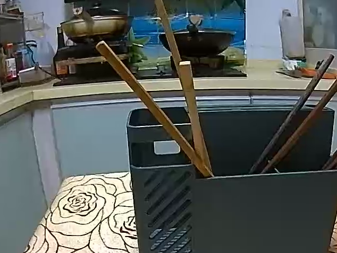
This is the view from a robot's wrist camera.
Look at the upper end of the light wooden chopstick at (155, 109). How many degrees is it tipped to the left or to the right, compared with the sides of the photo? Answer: 39 deg to the left
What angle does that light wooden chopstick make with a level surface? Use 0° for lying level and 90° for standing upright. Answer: 53 deg
